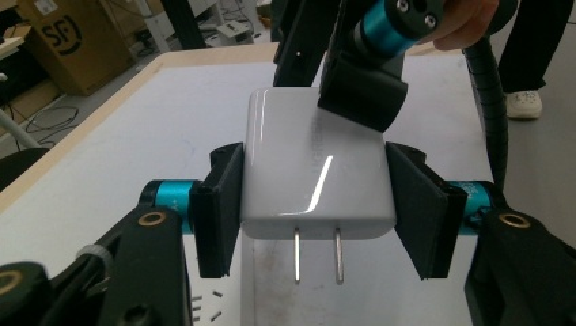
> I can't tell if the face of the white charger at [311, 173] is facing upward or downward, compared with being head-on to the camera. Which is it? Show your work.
Normal (right, down, forward): (0.00, -0.48, -0.88)
Result: Up
